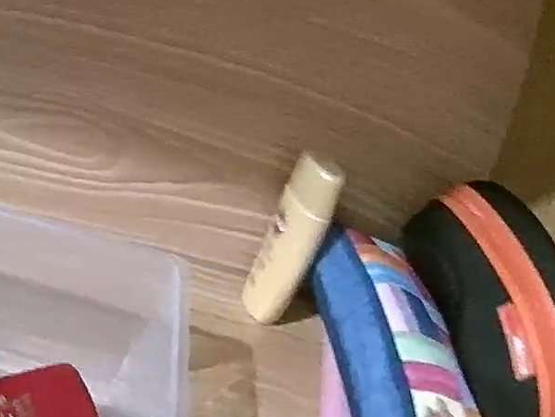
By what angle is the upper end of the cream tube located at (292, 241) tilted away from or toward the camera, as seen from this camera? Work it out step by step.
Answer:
Ends: upper (327, 160); lower (252, 320)
Axis, lower to upper (right, down, forward): [0.39, -0.83, -0.40]
Result: 26° toward
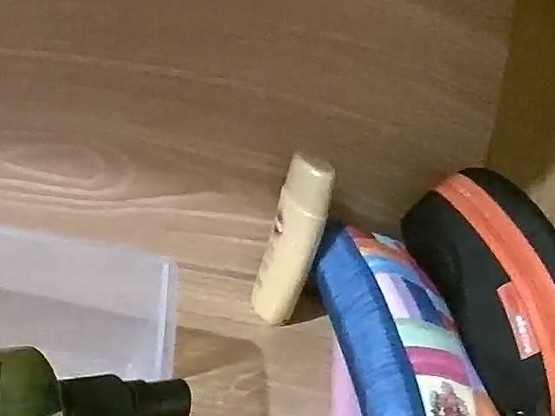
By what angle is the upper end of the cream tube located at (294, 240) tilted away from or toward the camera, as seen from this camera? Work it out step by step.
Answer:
Ends: upper (314, 157); lower (268, 322)
Axis, lower to upper (right, down, forward): [0.26, -0.90, -0.36]
Result: 24° toward
